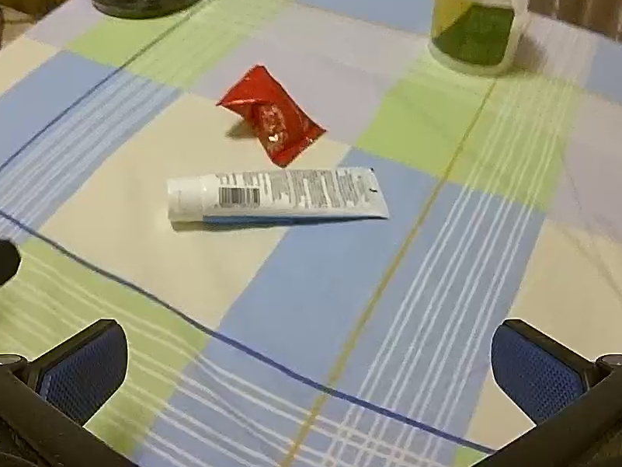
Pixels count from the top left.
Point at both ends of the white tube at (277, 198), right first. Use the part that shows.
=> (387, 191) and (167, 205)
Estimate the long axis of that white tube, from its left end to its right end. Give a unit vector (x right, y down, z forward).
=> x=0.96, y=-0.08, z=0.26
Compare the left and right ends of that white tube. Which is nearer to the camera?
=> left
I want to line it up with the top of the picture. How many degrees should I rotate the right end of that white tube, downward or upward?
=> turn it 4 degrees down
